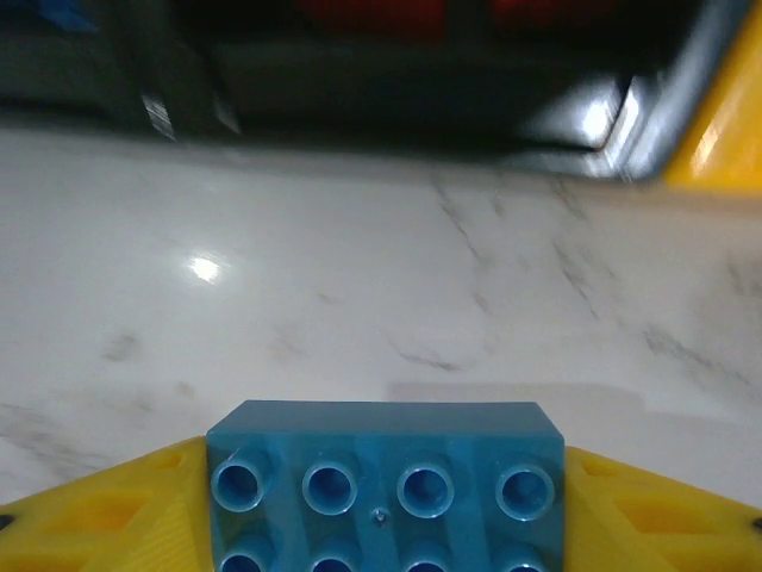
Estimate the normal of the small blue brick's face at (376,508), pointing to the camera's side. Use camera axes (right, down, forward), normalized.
(-0.06, 0.00, -1.00)
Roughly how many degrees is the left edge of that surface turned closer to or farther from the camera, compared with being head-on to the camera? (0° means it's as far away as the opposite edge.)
4° farther from the camera
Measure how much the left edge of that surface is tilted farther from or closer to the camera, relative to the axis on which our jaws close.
3° farther from the camera
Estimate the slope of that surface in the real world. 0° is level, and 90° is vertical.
4°
